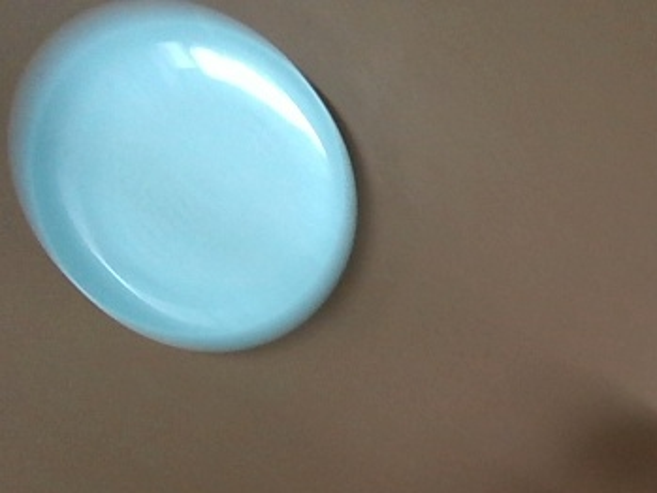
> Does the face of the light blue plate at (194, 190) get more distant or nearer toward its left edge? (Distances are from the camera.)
More distant
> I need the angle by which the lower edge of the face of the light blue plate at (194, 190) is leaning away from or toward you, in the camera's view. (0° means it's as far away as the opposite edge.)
Toward by 4 degrees
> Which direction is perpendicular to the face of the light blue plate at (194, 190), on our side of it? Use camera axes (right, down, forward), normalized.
x=-0.27, y=-0.02, z=-0.96
